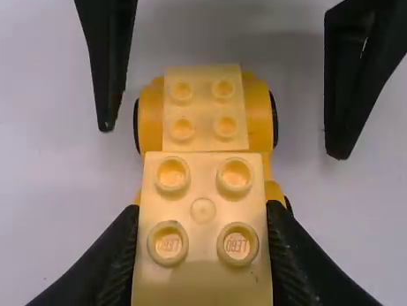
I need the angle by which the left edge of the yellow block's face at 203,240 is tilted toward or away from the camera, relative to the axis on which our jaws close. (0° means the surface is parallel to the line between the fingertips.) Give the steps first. Normal (right, down, forward): (-0.03, -0.38, -0.93)
Line between the fingertips: (1.00, -0.01, 0.00)
Result: 1° away from the camera
